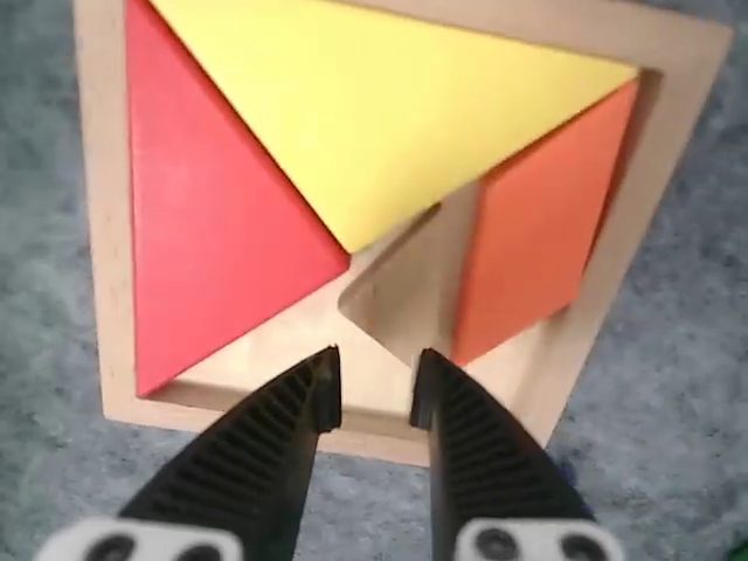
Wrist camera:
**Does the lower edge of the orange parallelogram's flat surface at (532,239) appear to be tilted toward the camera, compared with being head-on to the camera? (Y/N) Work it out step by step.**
Normal (right, down, forward): [-0.02, 0.47, -0.88]
Result: N

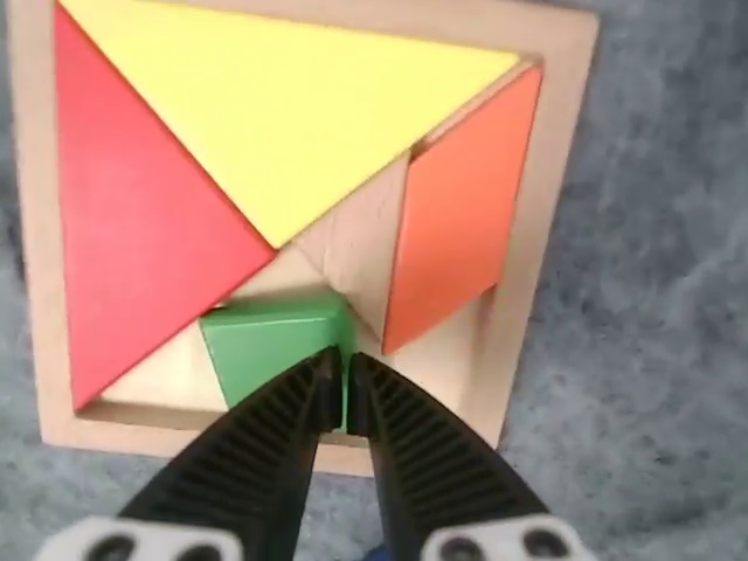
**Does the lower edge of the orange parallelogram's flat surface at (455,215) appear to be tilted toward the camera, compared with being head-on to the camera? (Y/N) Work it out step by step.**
Normal (right, down, forward): [0.03, 0.32, -0.95]
Result: N

